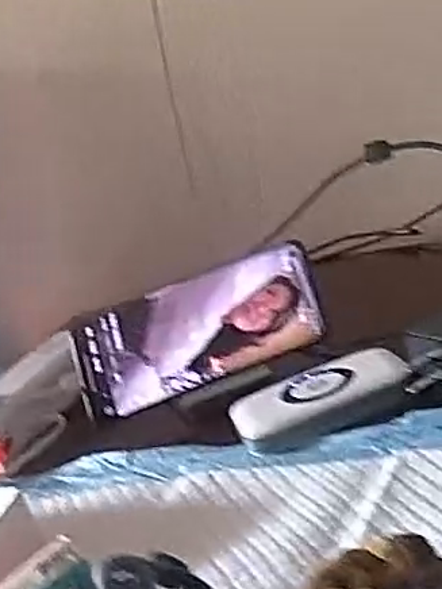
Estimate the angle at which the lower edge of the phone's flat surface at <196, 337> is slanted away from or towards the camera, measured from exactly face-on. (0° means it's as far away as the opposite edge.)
16 deg towards the camera.
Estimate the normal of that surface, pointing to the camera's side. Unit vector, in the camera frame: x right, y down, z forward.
[-0.13, -0.33, -0.94]
